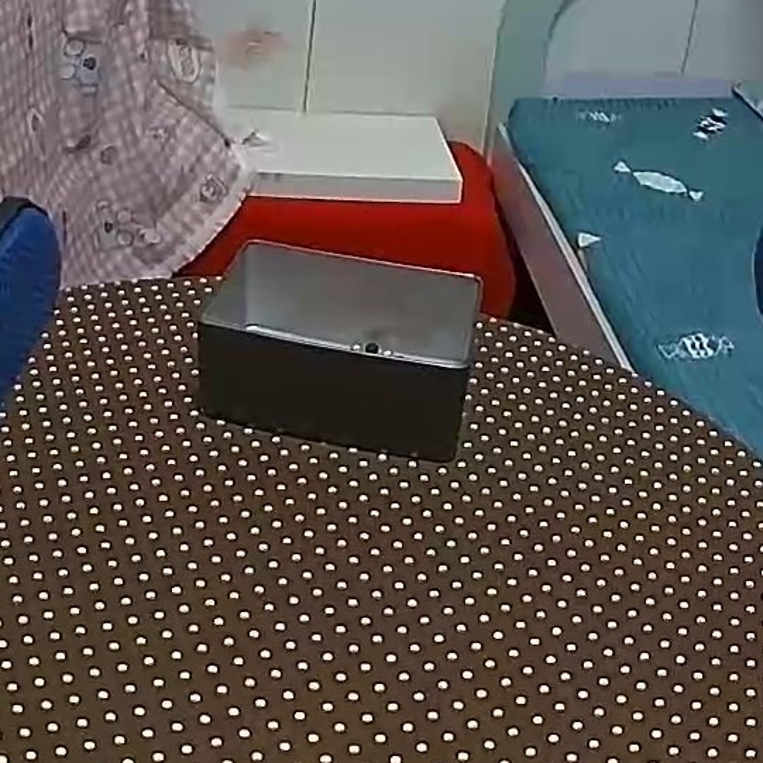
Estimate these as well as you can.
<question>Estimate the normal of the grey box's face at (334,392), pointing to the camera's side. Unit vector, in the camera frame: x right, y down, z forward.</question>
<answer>(-0.17, 0.61, -0.77)</answer>
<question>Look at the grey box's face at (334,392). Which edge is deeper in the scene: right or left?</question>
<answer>The left edge</answer>
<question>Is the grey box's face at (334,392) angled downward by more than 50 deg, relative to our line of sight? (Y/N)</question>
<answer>N</answer>
